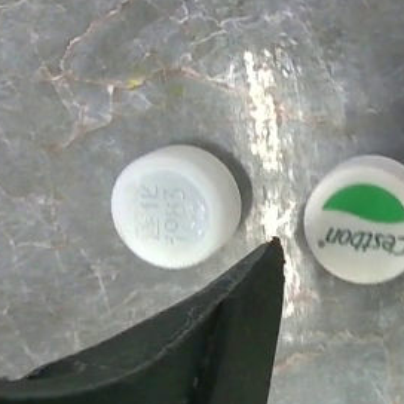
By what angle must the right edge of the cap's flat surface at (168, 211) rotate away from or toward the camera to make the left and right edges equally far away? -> turn it 27° away from the camera
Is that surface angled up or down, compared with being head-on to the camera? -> down
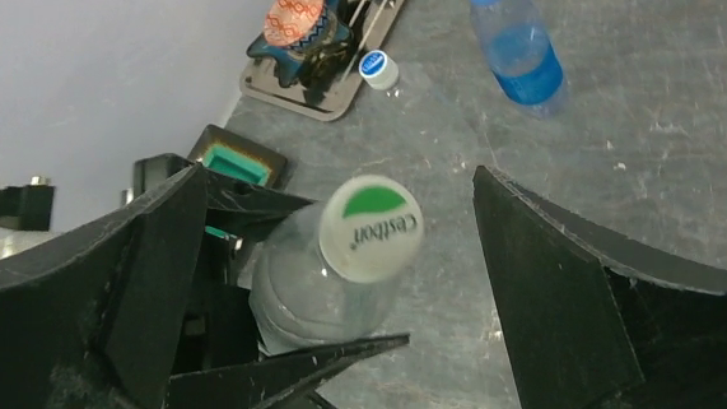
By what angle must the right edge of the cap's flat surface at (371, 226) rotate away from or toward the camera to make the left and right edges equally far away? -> turn it 12° toward the camera
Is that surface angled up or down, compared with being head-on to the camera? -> up
